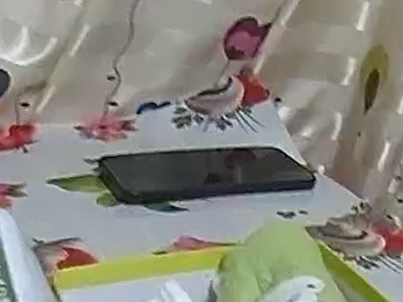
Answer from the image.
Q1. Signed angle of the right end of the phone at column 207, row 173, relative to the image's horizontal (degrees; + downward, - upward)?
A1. -5

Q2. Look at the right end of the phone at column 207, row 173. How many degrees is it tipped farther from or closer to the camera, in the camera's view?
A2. Farther from the camera by 25°

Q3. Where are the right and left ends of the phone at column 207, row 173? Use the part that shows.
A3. column 315, row 166 and column 99, row 184

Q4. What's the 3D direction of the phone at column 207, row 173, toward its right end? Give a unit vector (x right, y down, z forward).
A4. [0.91, -0.04, 0.41]

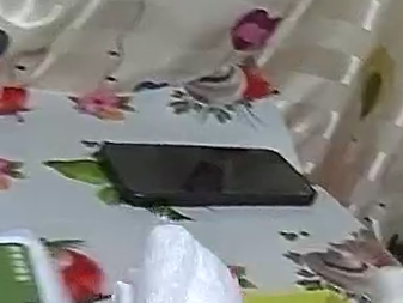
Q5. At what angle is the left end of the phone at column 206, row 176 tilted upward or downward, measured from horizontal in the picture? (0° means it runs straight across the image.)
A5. Upward by 3°

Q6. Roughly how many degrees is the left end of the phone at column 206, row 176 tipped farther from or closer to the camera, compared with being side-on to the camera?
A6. Closer to the camera by 26°

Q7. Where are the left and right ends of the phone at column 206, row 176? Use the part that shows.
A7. column 97, row 171 and column 316, row 183

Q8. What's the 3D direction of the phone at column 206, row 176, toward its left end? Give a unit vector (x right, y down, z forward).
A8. [-0.91, -0.06, -0.42]

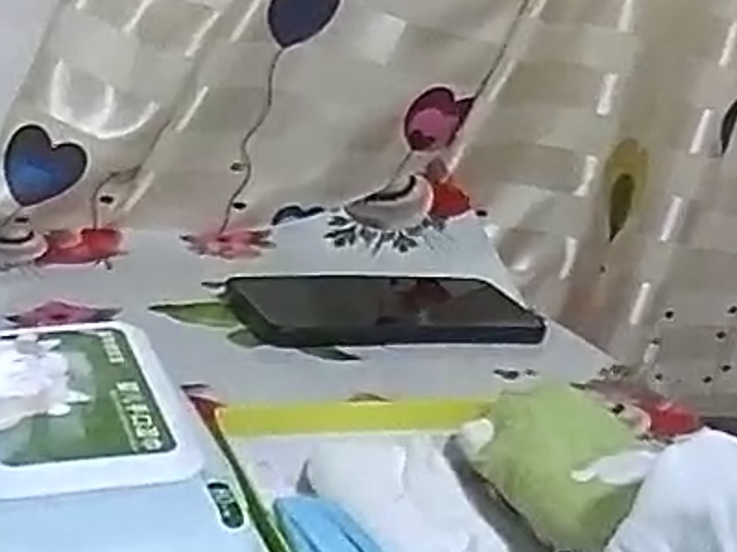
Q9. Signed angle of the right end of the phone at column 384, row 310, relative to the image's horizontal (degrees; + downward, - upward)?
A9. 1

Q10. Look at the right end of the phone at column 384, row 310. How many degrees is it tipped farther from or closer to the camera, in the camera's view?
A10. Farther from the camera by 24°

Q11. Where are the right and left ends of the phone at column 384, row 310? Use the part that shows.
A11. column 544, row 316 and column 223, row 310

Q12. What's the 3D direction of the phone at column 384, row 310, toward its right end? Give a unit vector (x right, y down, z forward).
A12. [0.92, 0.02, 0.39]

